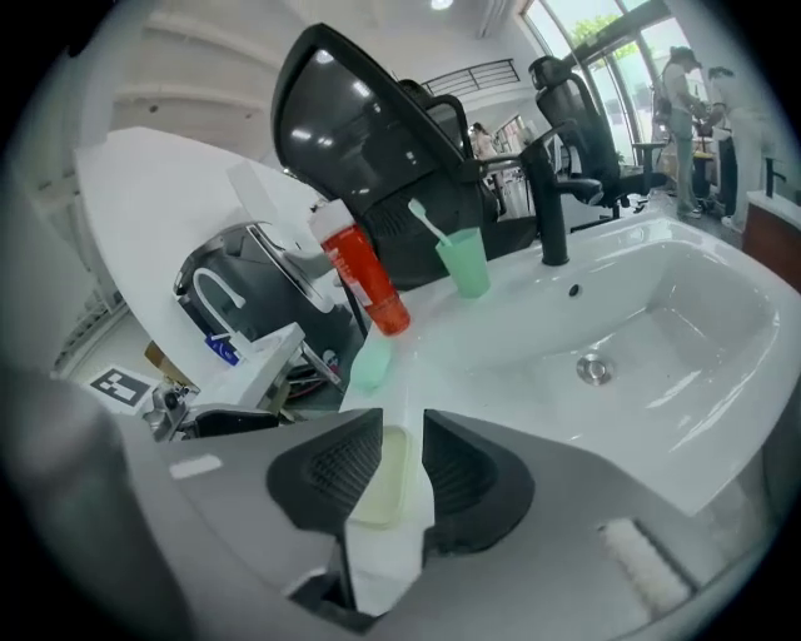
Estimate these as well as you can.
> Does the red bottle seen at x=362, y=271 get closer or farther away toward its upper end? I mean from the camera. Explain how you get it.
Ends: upper x=321, y=205; lower x=401, y=332
Axis, lower to upper (right, down, forward): [-0.46, -0.73, -0.51]
Result: Closer.
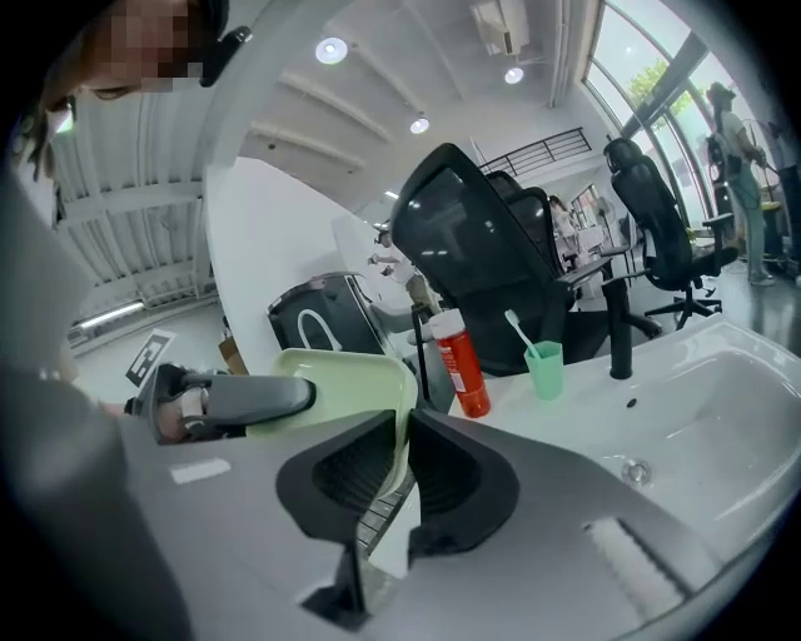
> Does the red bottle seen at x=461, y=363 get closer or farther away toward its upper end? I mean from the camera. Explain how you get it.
Ends: upper x=442, y=313; lower x=480, y=416
Axis, lower to upper (right, down, forward): [-0.40, -0.91, -0.11]
Result: Closer.
